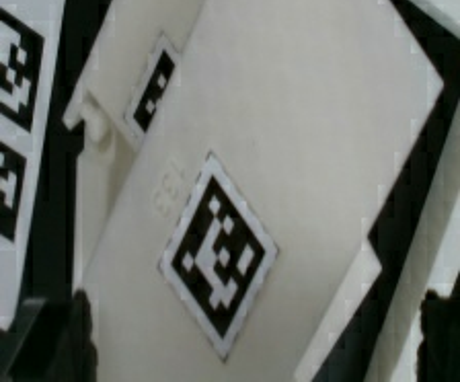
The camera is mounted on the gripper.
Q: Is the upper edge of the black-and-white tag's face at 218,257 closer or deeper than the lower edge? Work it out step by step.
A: Normal (right, down, forward): x=-0.08, y=0.20, z=-0.98
Result: Closer.
